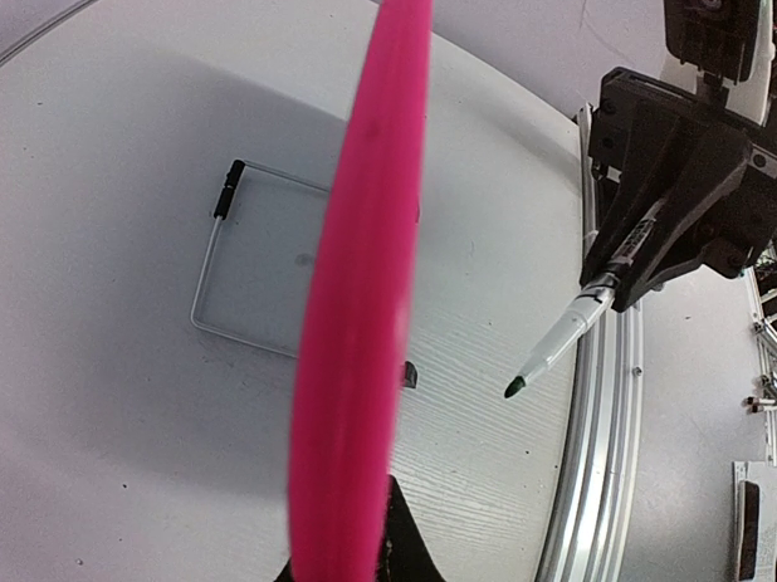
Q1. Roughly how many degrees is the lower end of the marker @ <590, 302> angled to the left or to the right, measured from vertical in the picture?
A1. 39 degrees left.

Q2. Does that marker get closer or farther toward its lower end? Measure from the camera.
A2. Closer.

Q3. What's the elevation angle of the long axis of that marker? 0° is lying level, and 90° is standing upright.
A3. 15 degrees.

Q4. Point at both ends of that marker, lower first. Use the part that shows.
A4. <506, 398> and <665, 199>

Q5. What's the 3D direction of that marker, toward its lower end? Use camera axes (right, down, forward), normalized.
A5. (-0.74, 0.60, -0.31)

